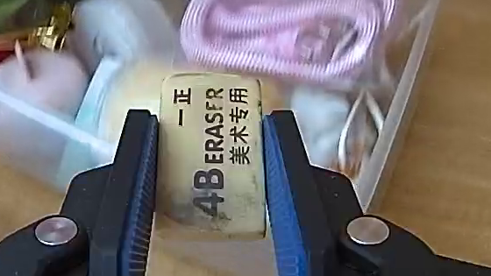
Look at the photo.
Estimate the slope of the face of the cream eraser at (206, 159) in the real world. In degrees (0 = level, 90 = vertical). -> 17°
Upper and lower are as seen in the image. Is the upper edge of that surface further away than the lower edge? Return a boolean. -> true
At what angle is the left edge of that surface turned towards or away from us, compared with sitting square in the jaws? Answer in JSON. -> {"direction": "away", "degrees": 2}
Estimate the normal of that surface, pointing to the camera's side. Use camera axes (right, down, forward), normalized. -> [0.04, -0.41, -0.91]
